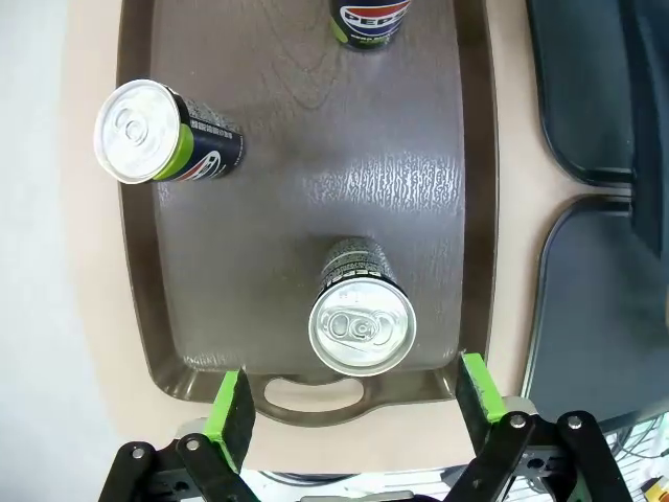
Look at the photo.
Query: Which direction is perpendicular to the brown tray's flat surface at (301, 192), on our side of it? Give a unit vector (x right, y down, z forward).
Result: x=-0.03, y=0.22, z=-0.98
